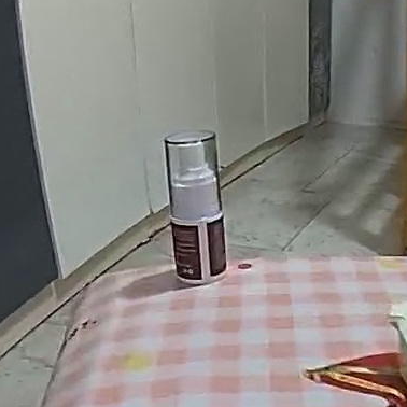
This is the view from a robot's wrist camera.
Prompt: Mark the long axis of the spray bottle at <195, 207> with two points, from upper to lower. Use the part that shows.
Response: <190, 132> and <201, 283>

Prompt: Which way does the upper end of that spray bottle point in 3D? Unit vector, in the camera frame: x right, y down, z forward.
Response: [-0.08, -0.98, -0.16]

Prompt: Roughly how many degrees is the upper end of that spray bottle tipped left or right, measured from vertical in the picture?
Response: 4° left

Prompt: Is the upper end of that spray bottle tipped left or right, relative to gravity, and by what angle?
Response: 0°

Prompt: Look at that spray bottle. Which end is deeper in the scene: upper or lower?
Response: The lower end

